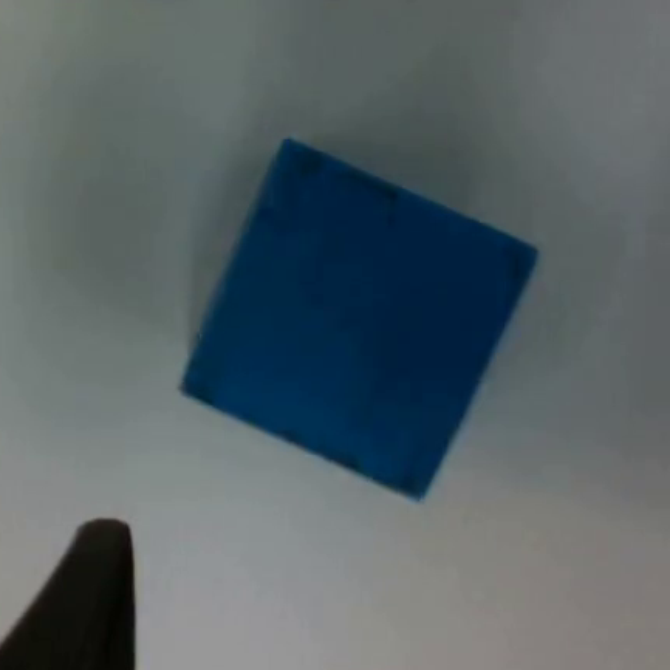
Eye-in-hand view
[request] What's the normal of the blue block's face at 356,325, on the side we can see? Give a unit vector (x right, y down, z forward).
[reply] [0.10, 0.08, -0.99]
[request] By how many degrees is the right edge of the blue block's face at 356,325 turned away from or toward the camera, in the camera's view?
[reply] Away from the camera by 7 degrees
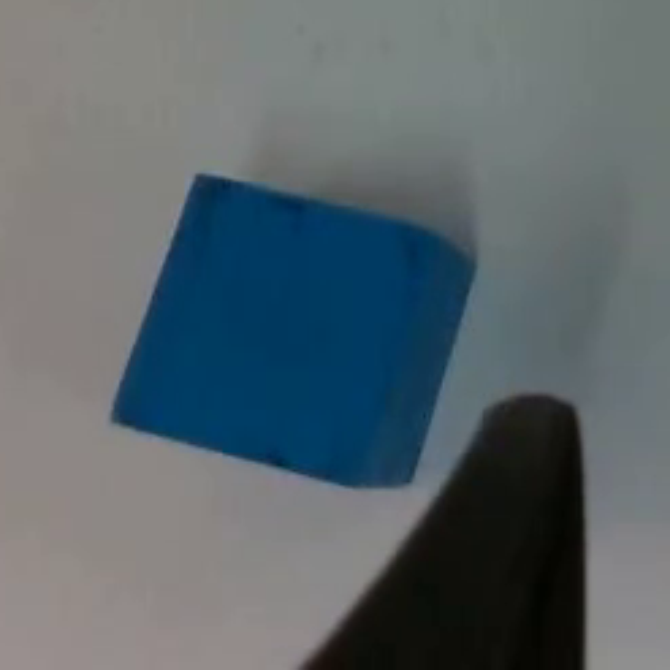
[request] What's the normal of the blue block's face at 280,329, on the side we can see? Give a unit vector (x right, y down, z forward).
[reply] [-0.26, -0.10, -0.96]
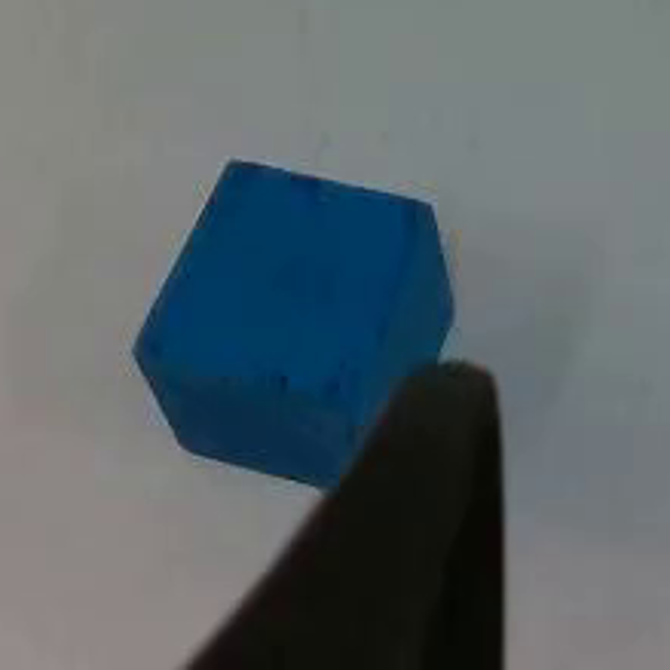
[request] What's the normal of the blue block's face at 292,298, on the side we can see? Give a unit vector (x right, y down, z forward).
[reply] [-0.17, -0.46, -0.87]
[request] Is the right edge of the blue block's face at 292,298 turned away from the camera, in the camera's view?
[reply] No
